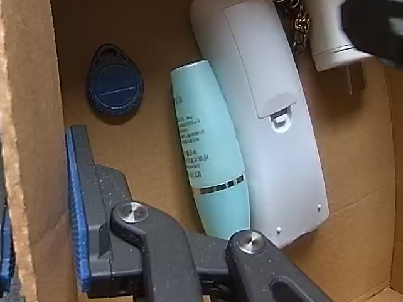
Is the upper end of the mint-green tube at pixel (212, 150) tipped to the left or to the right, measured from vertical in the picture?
To the left
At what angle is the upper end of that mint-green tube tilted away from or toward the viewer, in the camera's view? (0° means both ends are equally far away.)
6 degrees toward the viewer
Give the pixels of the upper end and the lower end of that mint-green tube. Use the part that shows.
(188, 64) and (230, 237)
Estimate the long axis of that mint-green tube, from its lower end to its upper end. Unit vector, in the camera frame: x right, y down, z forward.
x=-0.26, y=-0.96, z=-0.10
